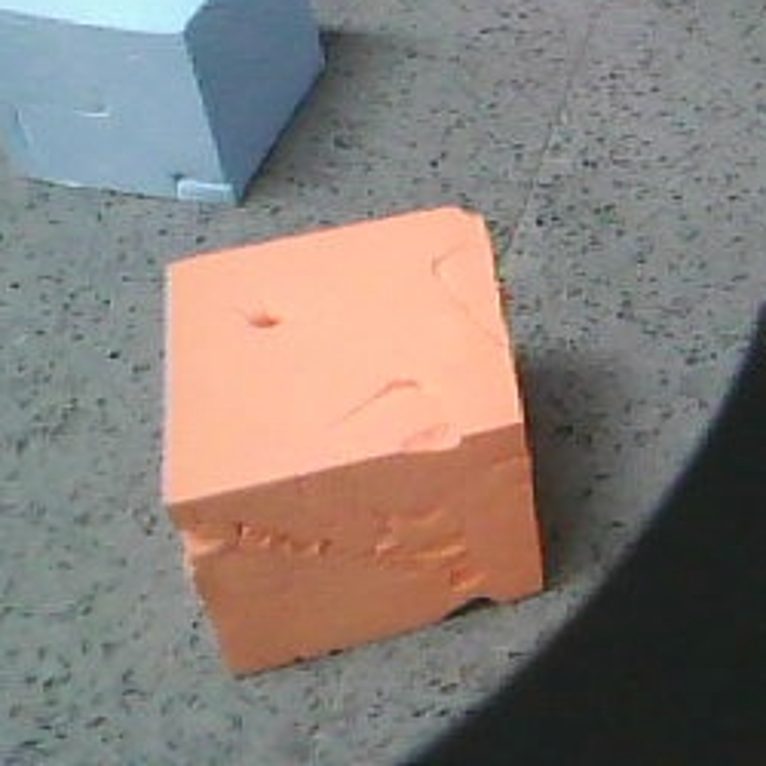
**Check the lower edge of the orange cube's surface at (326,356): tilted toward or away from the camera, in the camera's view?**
toward

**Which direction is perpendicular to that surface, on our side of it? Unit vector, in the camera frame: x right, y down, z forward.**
x=-0.14, y=-0.62, z=-0.78

